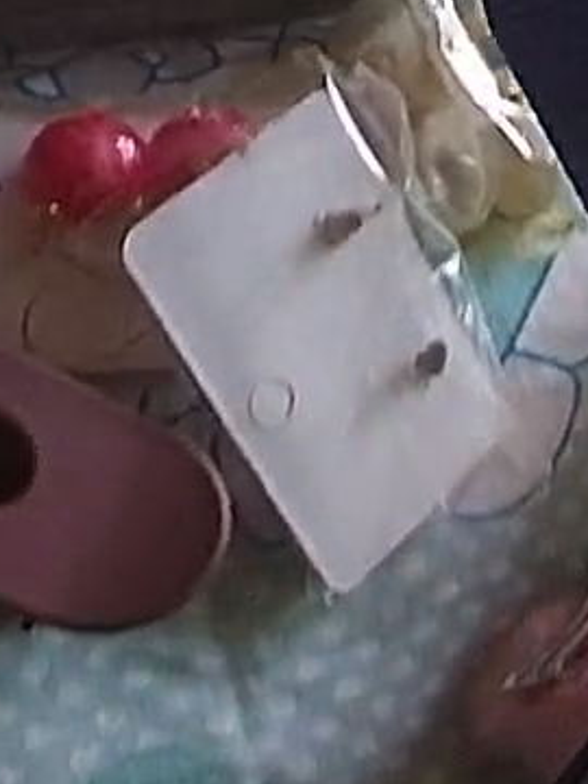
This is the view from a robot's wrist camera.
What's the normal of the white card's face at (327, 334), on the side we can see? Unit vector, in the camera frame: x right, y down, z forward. [0.52, 0.09, -0.85]
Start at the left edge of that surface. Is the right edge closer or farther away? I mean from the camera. farther away
